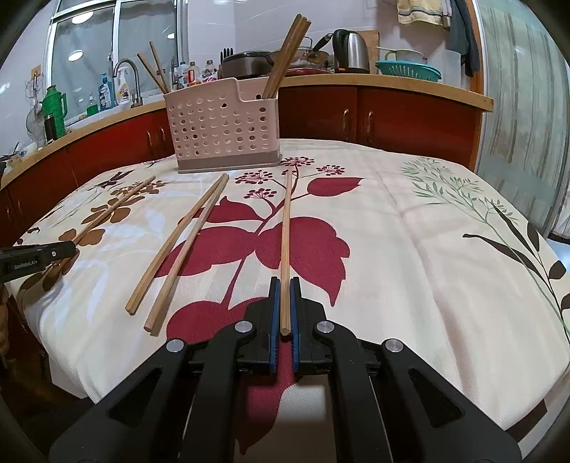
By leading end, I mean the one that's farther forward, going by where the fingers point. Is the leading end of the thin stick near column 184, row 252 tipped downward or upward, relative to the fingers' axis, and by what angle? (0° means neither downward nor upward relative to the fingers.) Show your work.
Ends: upper column 229, row 175; lower column 147, row 333
Axis, lower to upper (right, down, forward): x=0.01, y=-0.58, z=0.81
Fingers: x=0.00, y=-0.27, z=0.96
Result: 20° up
